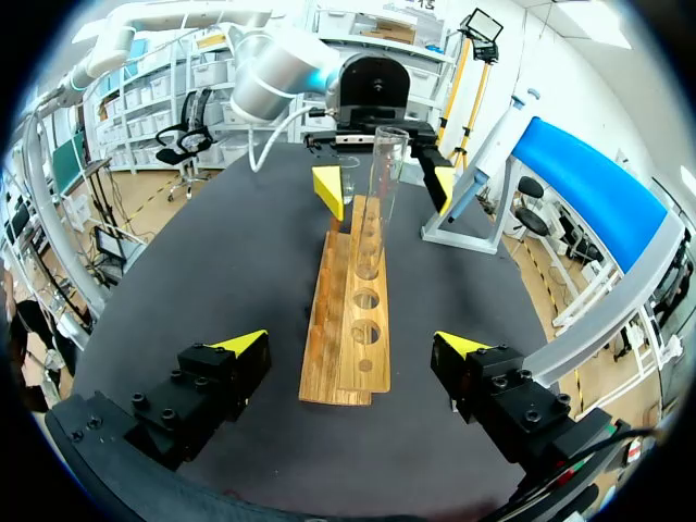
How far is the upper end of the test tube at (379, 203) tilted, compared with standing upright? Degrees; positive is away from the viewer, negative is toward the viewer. -1
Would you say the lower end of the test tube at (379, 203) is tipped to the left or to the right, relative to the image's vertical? left
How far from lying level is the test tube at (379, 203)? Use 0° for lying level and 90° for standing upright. 88 degrees
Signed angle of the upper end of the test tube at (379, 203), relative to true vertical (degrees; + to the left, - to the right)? 1
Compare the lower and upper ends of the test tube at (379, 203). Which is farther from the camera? the lower end
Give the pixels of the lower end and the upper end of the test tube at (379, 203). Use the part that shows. (362, 279) and (395, 127)
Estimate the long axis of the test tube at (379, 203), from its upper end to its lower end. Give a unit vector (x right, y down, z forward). x=-0.10, y=0.69, z=0.72
